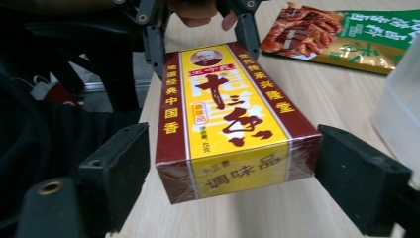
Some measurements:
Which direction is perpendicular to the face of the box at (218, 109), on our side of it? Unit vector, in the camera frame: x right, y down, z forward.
[-0.11, -0.77, -0.63]

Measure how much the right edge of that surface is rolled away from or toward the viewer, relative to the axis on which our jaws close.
7° toward

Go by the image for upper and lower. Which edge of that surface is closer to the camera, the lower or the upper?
lower

